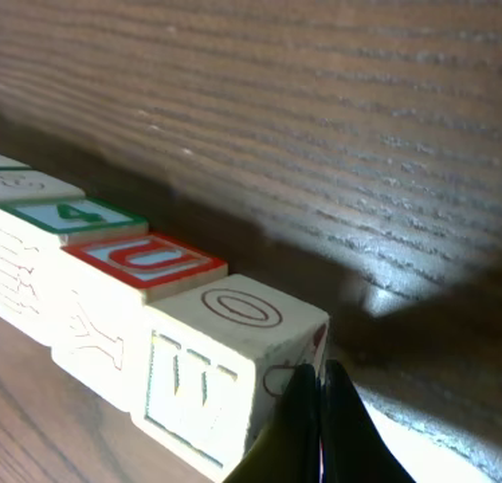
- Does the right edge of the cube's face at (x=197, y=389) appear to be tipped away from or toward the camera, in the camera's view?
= Toward the camera
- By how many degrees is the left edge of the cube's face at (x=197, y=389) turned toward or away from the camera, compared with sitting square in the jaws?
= Away from the camera by 26°
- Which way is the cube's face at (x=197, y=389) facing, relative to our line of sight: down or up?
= Down
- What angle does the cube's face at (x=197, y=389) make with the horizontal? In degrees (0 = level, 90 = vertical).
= 5°
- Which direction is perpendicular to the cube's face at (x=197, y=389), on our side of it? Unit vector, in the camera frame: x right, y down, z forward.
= x=-0.56, y=0.07, z=-0.82
